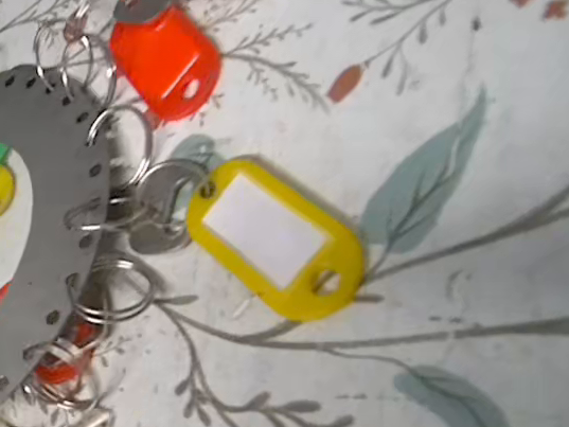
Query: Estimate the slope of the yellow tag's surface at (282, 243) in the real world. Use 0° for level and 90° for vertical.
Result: 1 degree.
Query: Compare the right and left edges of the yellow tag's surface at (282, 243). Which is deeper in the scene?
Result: Left.
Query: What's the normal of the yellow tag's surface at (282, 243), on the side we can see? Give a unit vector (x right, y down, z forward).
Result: [-0.46, -0.32, -0.83]
